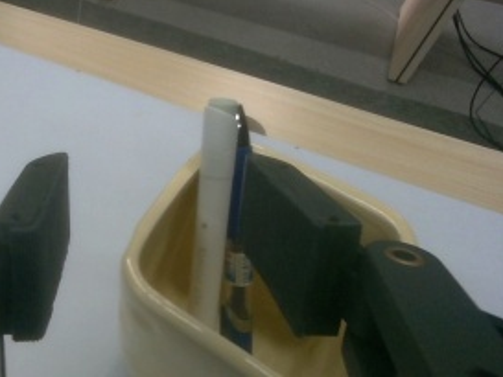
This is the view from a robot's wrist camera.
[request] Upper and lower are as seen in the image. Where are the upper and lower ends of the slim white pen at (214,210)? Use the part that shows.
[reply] (223,99) and (203,327)
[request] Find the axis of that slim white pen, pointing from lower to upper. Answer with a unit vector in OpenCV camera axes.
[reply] x=0.12, y=-0.91, z=-0.39
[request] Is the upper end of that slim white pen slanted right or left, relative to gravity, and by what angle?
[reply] 14 degrees left
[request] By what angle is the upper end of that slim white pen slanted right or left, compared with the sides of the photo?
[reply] 5 degrees right
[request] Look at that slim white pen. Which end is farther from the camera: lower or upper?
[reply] lower
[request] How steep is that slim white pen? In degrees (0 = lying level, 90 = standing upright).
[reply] 60 degrees
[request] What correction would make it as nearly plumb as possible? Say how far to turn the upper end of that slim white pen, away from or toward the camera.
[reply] turn it 27 degrees toward the camera
